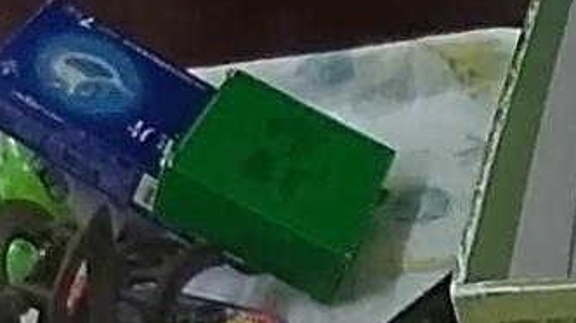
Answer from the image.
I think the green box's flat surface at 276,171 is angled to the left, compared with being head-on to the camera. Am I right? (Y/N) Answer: N
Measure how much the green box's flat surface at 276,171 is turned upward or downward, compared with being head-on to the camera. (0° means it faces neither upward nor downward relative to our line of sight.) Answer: 49 degrees up
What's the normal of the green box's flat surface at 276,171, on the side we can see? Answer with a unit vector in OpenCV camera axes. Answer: [0.34, -0.71, -0.61]
